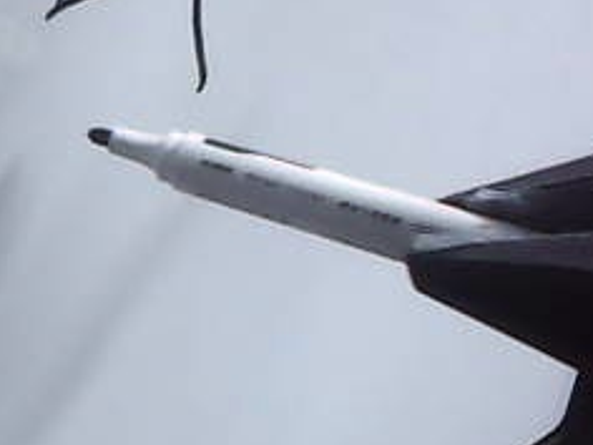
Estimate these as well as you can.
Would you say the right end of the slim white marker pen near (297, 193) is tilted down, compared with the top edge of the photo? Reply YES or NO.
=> YES
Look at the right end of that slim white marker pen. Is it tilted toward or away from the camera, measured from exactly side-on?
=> toward the camera
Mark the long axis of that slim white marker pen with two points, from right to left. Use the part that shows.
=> (524, 255) and (88, 135)
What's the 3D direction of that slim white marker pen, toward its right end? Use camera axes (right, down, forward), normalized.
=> [0.93, 0.28, -0.23]
